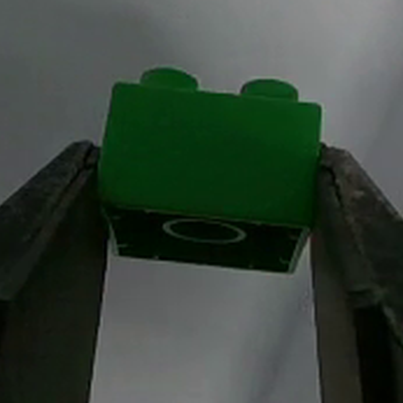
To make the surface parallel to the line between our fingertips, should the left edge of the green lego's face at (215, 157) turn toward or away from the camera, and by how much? turn it 3 deg away from the camera
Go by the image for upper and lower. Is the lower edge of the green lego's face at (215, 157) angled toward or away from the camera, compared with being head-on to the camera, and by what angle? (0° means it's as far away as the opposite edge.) 15 deg toward the camera
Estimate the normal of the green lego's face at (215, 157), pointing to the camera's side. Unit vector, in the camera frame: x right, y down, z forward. (0.01, -0.21, -0.98)
